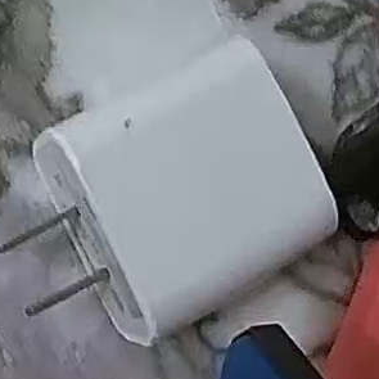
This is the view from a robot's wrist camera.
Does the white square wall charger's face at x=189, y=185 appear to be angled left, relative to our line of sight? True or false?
False.
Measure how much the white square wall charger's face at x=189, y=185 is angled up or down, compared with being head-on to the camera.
7 degrees up.
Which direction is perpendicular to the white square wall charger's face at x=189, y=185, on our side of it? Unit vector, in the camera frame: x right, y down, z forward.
x=0.35, y=-0.11, z=-0.93
